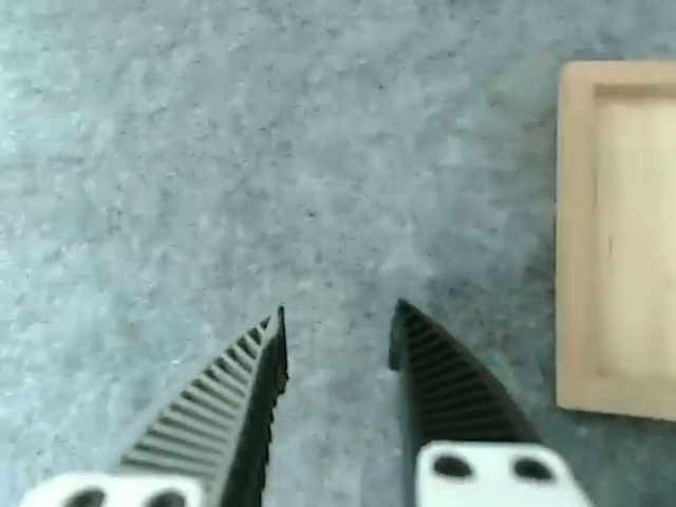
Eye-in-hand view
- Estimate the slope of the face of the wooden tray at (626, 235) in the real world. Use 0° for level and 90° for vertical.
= 5 degrees
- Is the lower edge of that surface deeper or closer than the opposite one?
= closer
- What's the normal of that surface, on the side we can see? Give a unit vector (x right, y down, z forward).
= (-0.08, -0.23, -0.97)
